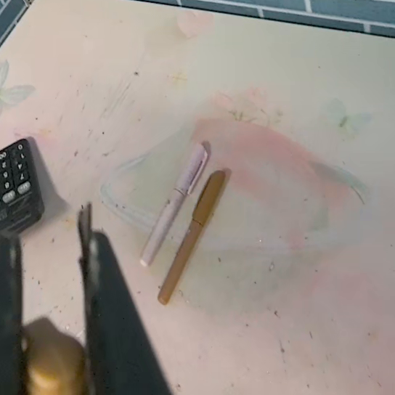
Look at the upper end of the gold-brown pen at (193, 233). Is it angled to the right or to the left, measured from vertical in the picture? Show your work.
Ends: upper (222, 168); lower (161, 303)
Result: To the right
